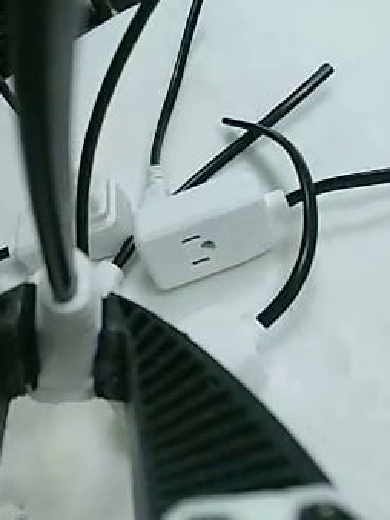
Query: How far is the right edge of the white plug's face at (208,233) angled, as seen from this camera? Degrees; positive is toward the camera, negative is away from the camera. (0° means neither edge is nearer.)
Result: -6
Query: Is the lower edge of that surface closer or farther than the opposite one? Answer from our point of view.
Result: farther
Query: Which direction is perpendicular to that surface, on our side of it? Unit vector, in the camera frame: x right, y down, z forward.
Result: [0.07, 0.52, -0.85]
